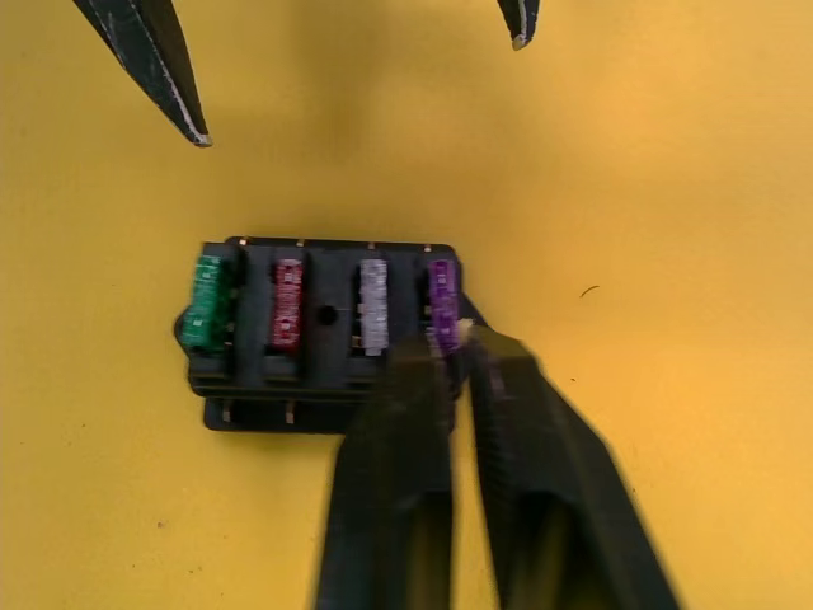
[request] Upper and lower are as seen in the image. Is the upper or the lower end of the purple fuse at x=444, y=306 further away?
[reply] The upper end
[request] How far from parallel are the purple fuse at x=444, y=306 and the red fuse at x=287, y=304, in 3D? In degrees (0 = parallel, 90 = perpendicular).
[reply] 11°
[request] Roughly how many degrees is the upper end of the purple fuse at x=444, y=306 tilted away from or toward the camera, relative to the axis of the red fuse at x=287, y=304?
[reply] 11° away from the camera
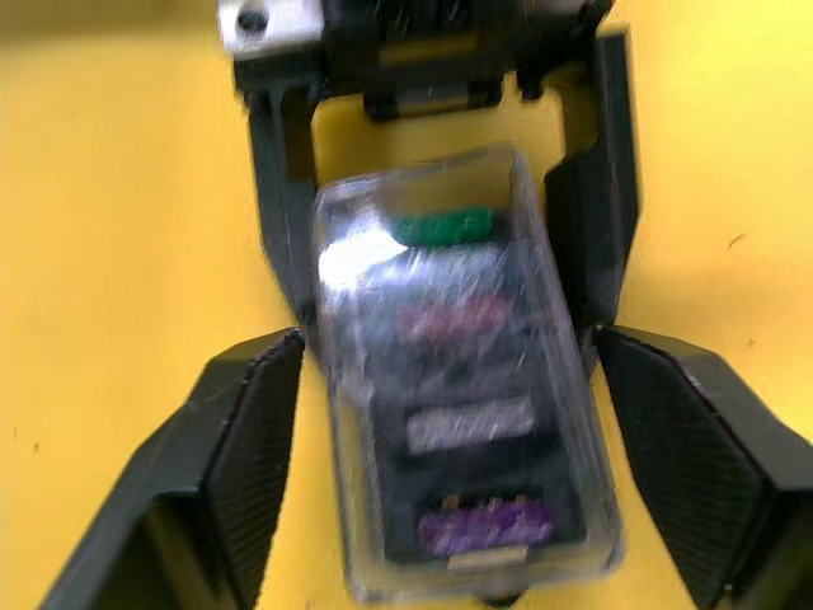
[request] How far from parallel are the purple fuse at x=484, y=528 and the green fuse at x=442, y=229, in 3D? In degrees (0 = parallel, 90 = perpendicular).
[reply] 7°
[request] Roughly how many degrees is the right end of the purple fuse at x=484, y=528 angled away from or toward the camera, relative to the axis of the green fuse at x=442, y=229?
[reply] 1° away from the camera
